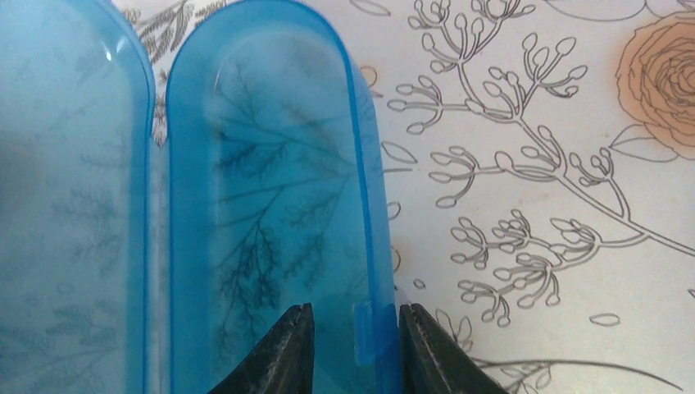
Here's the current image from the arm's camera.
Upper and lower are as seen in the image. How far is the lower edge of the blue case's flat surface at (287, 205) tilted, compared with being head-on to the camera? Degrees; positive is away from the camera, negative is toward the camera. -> -5
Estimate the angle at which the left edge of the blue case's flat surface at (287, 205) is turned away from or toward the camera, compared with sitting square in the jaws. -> away from the camera by 8 degrees
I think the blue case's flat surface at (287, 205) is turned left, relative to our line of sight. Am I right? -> yes
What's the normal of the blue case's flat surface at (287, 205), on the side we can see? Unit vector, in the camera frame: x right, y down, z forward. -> (-0.16, -0.11, -0.98)
